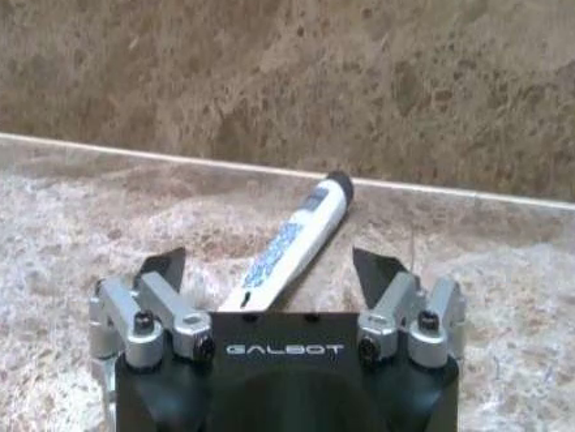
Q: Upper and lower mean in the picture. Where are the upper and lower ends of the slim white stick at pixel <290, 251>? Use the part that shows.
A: <350, 179> and <229, 324>
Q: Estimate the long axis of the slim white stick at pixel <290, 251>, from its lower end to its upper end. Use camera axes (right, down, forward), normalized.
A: [0.54, -0.43, 0.72]
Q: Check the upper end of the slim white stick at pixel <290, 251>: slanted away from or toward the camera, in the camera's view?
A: Away
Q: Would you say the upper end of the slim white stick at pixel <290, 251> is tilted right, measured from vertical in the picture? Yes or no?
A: Yes
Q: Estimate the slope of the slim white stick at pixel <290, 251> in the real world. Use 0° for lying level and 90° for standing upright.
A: 66 deg
